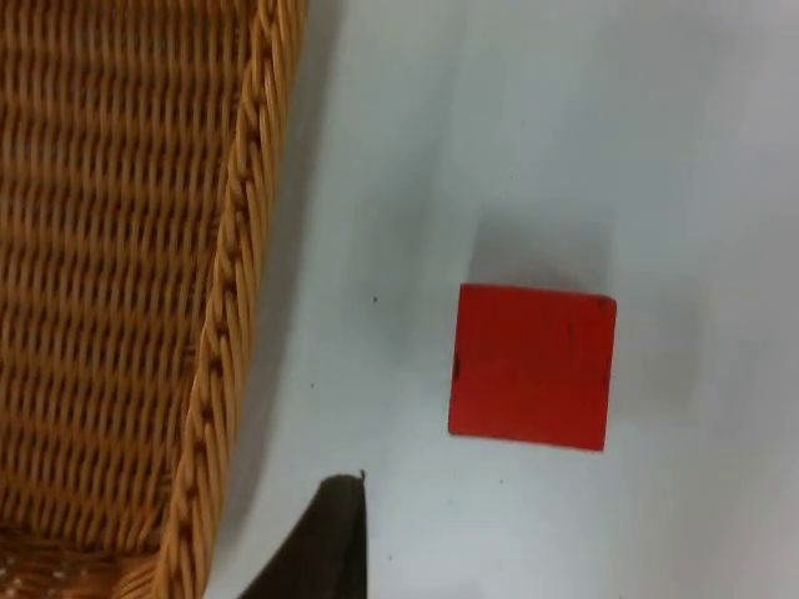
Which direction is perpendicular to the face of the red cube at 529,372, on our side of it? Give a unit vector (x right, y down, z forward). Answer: x=-0.13, y=-0.03, z=-0.99
